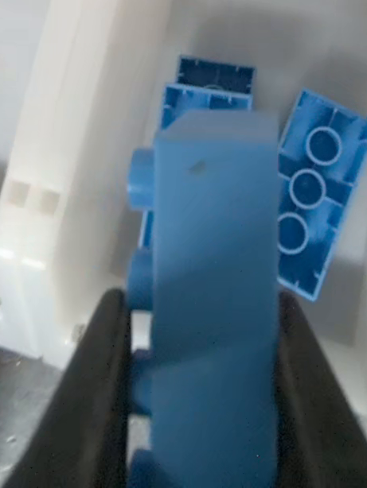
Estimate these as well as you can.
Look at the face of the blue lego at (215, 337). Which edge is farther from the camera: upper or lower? lower
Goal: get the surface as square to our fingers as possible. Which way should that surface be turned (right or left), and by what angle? turn it left by 2 degrees
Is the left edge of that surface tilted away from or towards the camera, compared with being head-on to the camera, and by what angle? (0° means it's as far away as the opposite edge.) towards by 4 degrees
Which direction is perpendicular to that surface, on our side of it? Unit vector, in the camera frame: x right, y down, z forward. (0.00, 0.26, -0.96)
